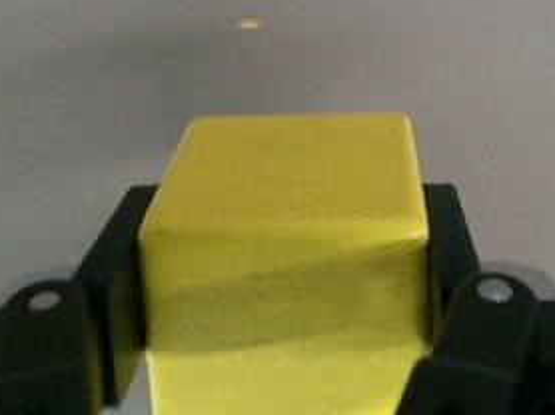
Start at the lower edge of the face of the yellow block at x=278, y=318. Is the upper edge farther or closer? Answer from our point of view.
Closer.

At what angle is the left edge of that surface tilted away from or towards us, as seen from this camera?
7° away.

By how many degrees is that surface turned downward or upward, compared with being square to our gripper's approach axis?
3° down.

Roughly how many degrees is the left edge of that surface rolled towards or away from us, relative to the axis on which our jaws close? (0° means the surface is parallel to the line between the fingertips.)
2° away.

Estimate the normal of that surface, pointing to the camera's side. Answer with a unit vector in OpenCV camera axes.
(-0.10, 0.48, -0.87)

